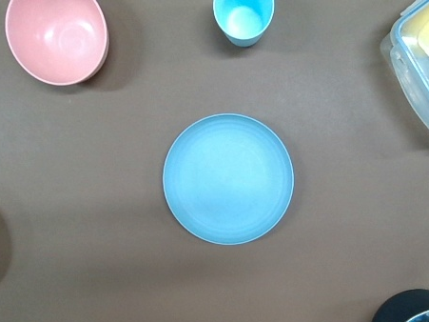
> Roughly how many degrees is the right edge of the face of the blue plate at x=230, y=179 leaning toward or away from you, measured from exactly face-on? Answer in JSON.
{"direction": "toward", "degrees": 2}
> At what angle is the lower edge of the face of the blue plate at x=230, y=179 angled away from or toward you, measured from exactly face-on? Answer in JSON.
{"direction": "away", "degrees": 4}
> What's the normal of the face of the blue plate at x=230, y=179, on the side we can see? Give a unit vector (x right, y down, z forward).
(-0.08, 0.02, -1.00)
